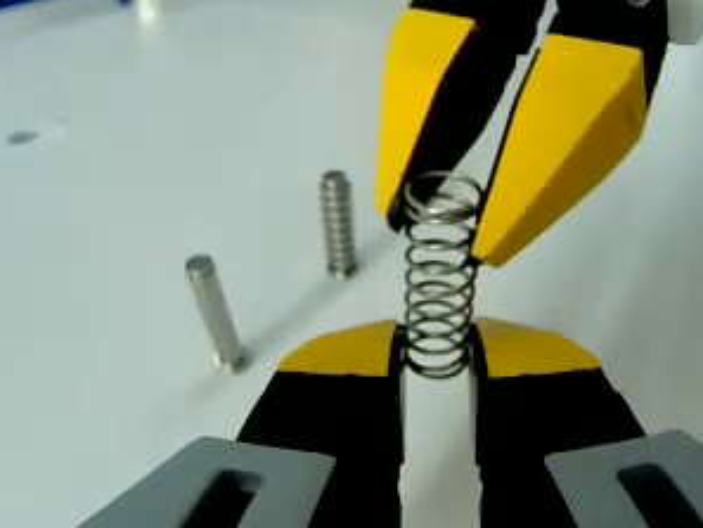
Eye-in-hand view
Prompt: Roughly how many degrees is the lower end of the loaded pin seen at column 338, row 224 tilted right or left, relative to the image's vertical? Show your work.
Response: Ends: lower column 343, row 278; upper column 334, row 171
Result: 5 degrees right

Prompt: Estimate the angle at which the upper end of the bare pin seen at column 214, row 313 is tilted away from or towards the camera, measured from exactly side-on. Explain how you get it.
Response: Ends: upper column 195, row 255; lower column 236, row 370
Axis, lower to upper (right, down, forward): [-0.07, -0.76, -0.65]
Result: 44 degrees towards

